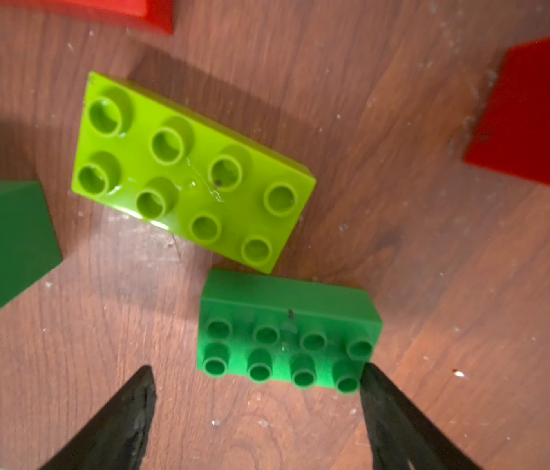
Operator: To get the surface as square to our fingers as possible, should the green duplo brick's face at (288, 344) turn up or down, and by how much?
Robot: Turn it down by 6°.
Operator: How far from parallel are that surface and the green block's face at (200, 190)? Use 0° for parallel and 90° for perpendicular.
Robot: 1°.
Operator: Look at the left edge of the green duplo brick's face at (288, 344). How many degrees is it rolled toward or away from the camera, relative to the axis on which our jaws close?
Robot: Away by 1°.
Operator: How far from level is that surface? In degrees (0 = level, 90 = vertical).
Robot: 2°.
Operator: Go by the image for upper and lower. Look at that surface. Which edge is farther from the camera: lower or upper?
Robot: Lower.
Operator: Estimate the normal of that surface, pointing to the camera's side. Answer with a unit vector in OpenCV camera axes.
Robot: [0.02, 0.37, -0.93]
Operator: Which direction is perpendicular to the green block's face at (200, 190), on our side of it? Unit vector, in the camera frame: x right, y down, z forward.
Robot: [0.03, 0.39, -0.92]
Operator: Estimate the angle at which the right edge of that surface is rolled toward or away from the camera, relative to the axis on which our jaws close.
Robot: Toward by 1°.
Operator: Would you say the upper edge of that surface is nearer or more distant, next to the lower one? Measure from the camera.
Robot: Nearer.
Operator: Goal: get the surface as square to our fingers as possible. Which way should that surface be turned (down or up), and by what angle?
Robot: Turn it down by 5°.
